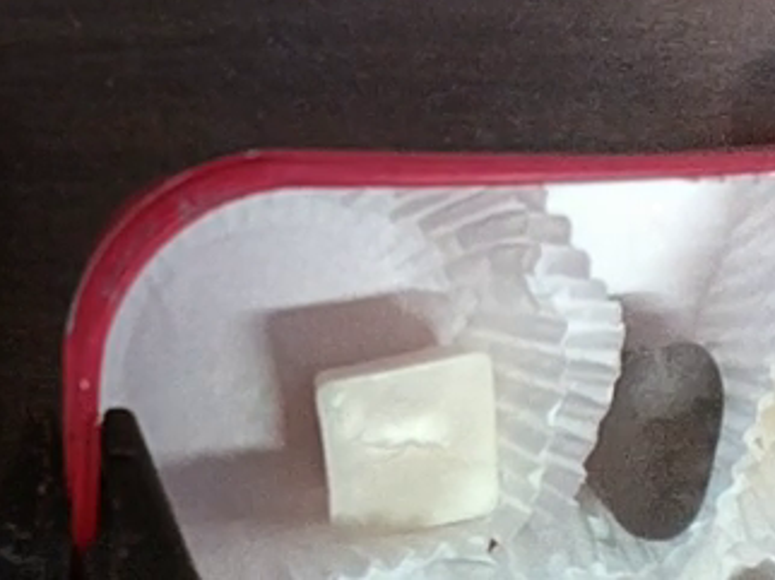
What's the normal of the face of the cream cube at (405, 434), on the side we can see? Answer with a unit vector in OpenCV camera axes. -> [0.41, 0.13, -0.90]
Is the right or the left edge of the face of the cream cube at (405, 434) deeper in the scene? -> Right.
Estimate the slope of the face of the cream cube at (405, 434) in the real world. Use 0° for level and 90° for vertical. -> 13 degrees.
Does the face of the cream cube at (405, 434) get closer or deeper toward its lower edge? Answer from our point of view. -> Deeper.
